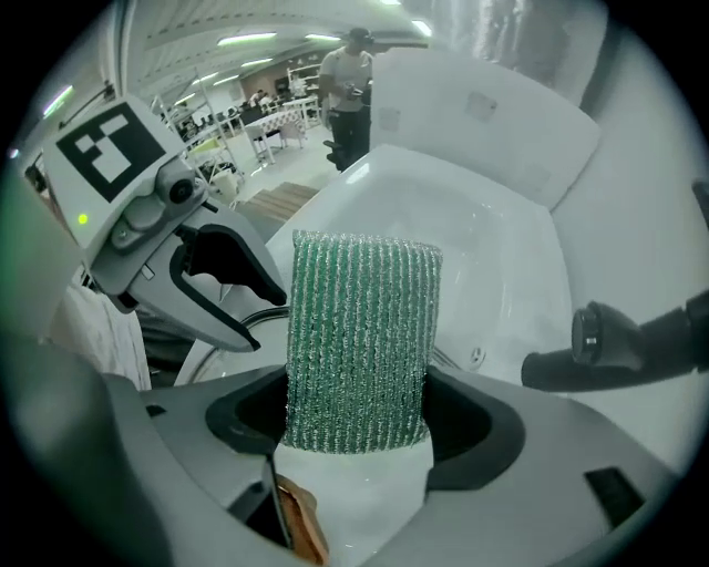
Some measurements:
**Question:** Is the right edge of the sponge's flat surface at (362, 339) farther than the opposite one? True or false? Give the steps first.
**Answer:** Normal (right, down, forward): x=0.09, y=-0.16, z=-0.98
Result: True

